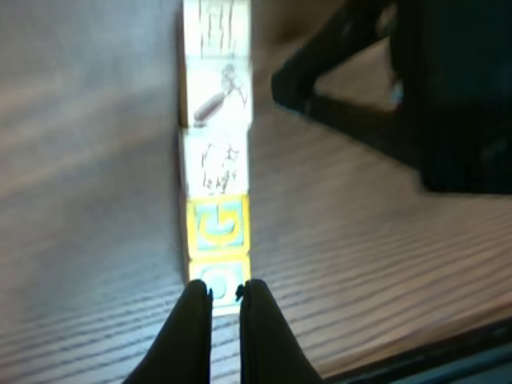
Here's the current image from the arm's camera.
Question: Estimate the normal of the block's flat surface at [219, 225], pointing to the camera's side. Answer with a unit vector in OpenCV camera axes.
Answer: [0.27, 0.20, -0.94]

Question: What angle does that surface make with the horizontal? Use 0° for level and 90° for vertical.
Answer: 0 deg

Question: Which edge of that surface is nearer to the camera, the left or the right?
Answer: the left edge

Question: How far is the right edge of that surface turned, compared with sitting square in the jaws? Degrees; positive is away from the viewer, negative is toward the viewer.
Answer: 11

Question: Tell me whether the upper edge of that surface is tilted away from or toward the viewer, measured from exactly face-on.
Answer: toward the viewer

